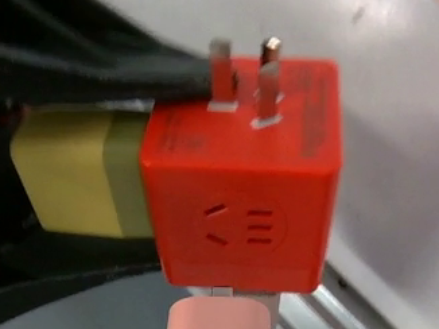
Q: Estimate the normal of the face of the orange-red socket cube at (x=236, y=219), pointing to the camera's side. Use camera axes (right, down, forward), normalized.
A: (-0.12, 0.61, -0.78)
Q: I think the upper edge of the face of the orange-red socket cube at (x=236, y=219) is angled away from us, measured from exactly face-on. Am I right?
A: No.
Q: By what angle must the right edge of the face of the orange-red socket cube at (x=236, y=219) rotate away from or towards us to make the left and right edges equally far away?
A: Turn it away from us by 8°.
